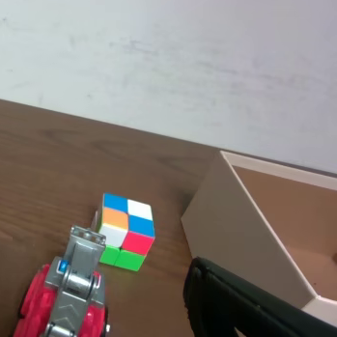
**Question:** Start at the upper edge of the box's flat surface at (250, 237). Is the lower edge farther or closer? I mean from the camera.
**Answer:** Closer

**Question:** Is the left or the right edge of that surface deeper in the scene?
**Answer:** Left

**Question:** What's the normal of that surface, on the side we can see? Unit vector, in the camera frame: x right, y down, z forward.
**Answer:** (-0.92, -0.25, -0.31)

